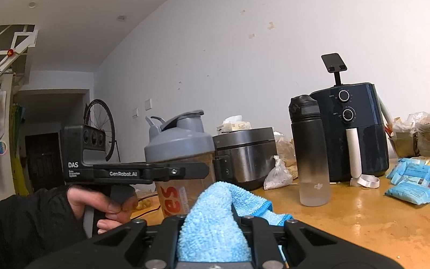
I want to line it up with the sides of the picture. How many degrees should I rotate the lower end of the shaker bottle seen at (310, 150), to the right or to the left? turn it to the left by 7 degrees
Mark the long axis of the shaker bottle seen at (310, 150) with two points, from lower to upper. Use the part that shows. (314, 206) and (301, 95)
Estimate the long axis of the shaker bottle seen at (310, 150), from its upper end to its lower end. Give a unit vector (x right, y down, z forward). x=0.16, y=0.99, z=-0.05
